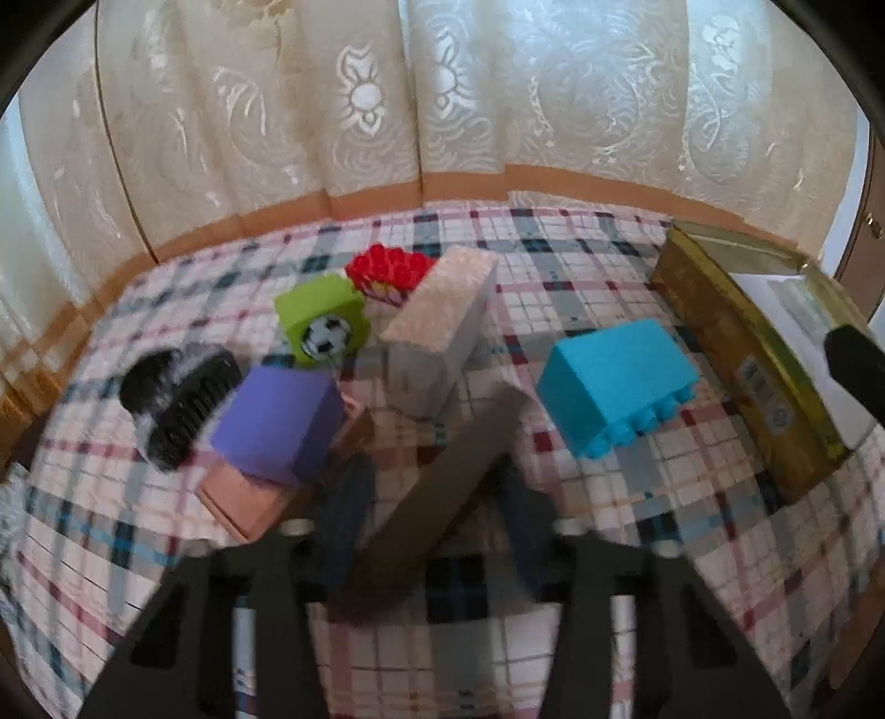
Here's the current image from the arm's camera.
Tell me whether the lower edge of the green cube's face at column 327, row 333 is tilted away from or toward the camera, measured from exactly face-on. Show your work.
Normal (right, down, forward): x=0.53, y=0.57, z=-0.62
Result: Away
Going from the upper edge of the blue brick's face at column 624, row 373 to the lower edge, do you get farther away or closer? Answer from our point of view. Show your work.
Normal (right, down, forward): x=0.04, y=-0.63, z=-0.78
Result: Closer
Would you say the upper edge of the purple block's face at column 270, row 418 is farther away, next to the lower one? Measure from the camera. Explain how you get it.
Normal (right, down, forward): x=-0.03, y=-0.67, z=-0.74
Result: Yes
